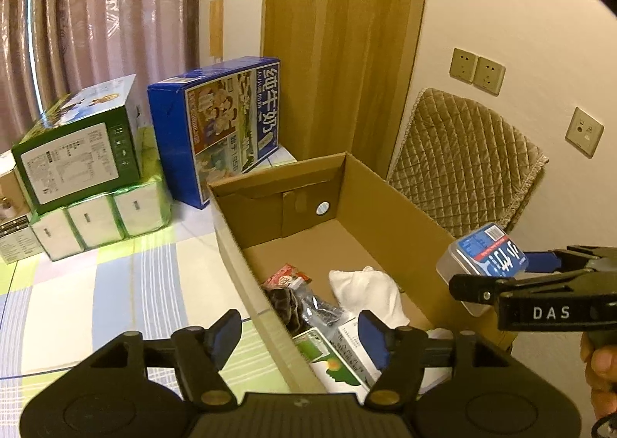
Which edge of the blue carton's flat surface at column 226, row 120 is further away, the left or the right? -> right
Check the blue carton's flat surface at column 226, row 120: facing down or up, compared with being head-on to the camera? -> down
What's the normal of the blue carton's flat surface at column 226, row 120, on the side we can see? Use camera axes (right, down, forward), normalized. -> x=0.90, y=0.32, z=-0.30
